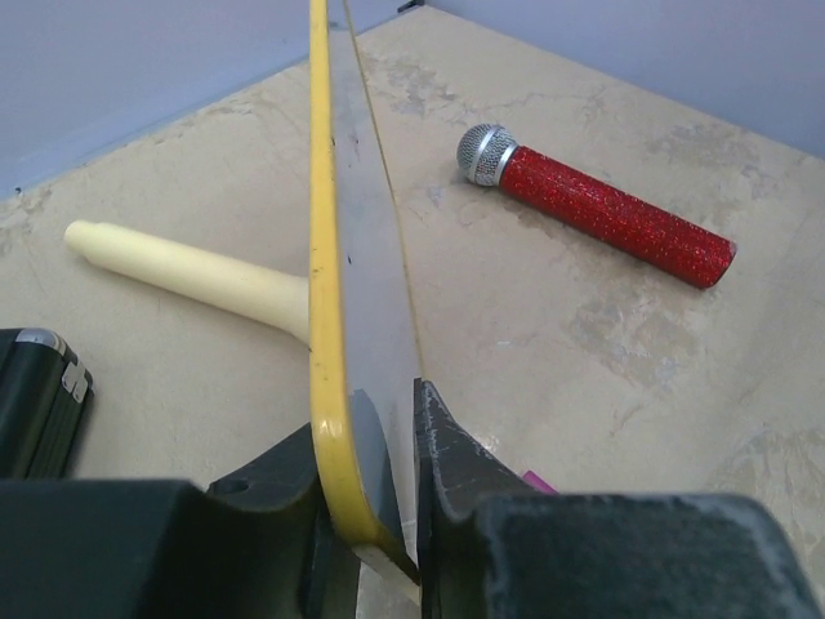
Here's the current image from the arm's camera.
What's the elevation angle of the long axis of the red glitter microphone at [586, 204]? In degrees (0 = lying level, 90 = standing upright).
2°
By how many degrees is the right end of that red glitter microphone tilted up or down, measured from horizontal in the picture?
26° down
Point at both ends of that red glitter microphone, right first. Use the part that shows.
[725, 271] and [459, 143]
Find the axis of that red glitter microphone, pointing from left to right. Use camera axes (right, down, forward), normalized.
[0.83, 0.49, -0.27]
